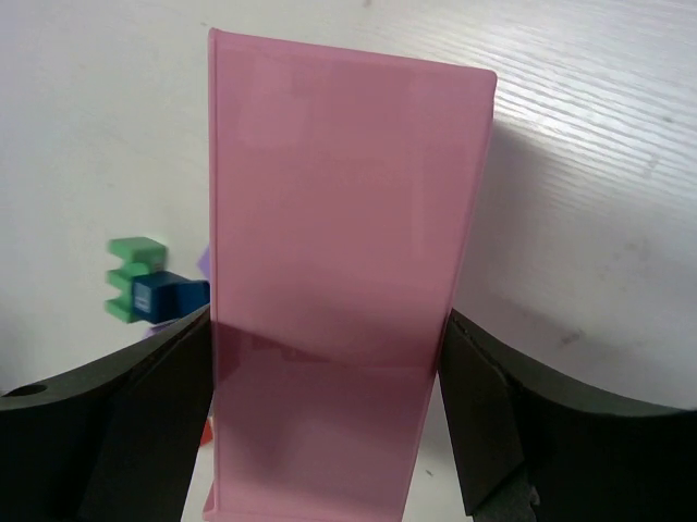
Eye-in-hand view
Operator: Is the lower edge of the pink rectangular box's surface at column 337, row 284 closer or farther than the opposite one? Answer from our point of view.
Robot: Farther.
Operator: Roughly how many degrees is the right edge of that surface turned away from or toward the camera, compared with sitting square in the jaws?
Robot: 2° away.
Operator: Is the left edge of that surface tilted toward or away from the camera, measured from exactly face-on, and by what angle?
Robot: 1° toward.
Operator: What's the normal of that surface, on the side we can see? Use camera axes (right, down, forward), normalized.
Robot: [0.04, 0.37, -0.93]
